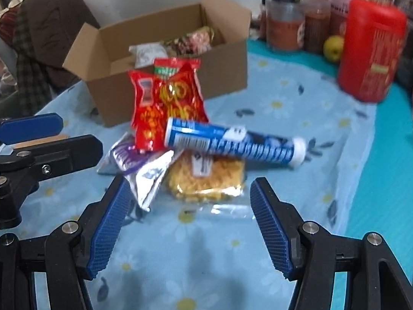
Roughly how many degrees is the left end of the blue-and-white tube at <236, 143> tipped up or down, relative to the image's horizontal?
Up by 11°.

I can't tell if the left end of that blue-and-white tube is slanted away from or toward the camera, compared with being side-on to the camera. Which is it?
Toward the camera.

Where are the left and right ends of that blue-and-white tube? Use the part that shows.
<166, 129> and <306, 156>

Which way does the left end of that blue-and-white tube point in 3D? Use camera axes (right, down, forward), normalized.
(-0.97, -0.18, -0.18)

